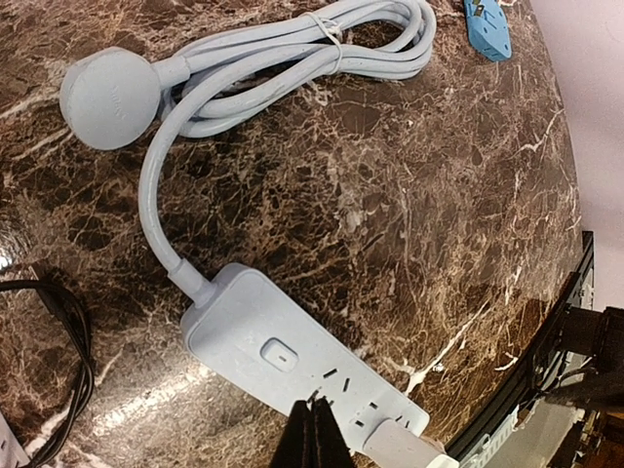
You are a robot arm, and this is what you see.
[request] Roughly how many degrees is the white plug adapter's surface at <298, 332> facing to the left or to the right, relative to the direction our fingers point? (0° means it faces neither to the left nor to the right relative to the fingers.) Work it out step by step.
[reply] Normal (right, down, forward): (0.49, 0.06, -0.87)
Fingers: (-0.02, -0.40, 0.92)
Result: right by 30 deg
